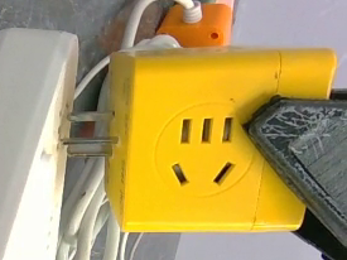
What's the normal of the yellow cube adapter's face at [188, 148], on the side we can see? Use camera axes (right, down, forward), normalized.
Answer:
[0.18, 0.17, -0.97]
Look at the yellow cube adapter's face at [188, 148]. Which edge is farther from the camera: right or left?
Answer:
right
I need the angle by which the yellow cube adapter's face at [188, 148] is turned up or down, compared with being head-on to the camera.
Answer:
down by 12°
